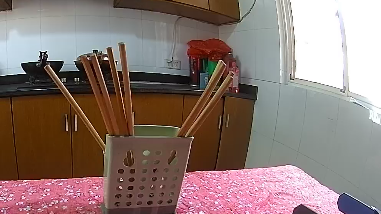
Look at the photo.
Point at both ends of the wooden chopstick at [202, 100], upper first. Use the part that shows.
[224, 62] and [179, 137]
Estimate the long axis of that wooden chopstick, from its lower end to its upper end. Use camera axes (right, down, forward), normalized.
[0.52, -0.82, -0.23]
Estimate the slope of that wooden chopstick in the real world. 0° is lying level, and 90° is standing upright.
64 degrees.
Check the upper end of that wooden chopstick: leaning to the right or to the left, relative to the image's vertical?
To the right.
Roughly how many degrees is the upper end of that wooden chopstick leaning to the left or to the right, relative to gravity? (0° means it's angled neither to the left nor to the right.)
25 degrees to the right.
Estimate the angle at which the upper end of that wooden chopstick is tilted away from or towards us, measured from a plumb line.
7 degrees towards us.
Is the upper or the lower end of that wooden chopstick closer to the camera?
The upper end.
